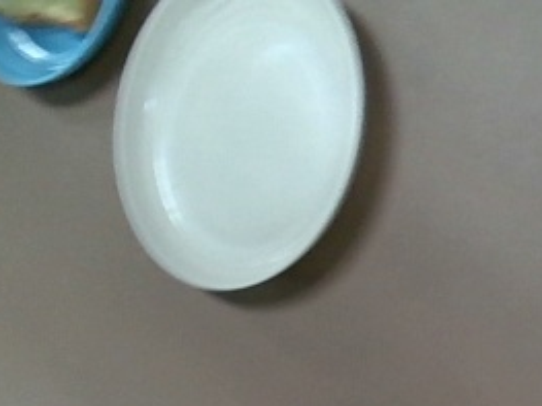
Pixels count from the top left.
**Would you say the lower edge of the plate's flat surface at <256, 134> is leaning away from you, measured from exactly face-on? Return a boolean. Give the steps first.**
Normal (right, down, forward): (-0.63, -0.17, -0.76)
Result: False

